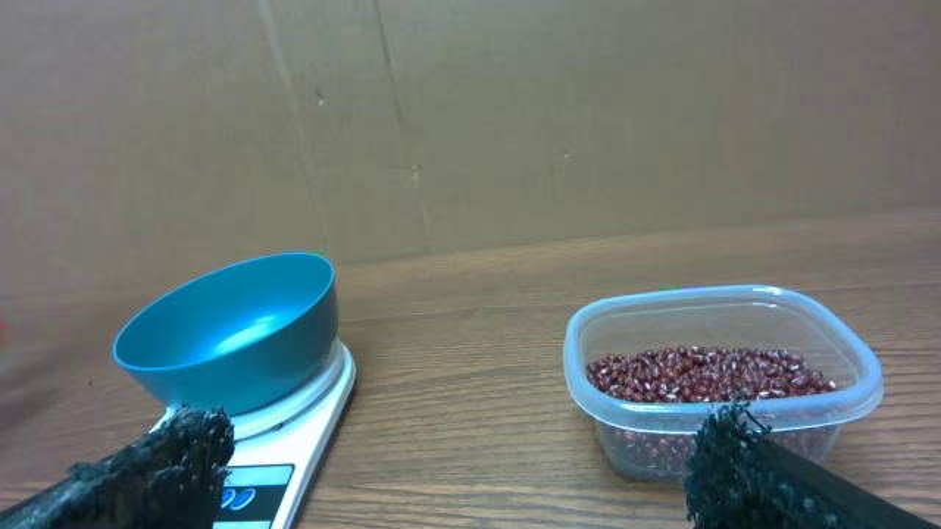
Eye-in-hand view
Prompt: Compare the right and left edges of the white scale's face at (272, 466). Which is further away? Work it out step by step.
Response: Normal (right, down, forward): (-0.15, -0.85, -0.50)
Result: Left.

